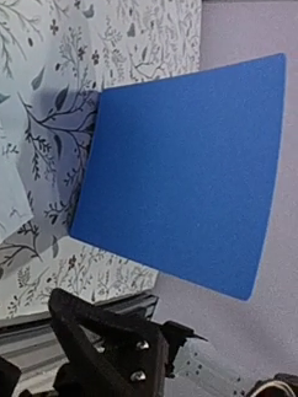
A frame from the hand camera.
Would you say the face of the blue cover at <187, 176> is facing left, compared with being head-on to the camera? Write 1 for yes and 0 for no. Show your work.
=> Normal (right, down, forward): x=-0.68, y=-0.15, z=-0.71
Result: 1
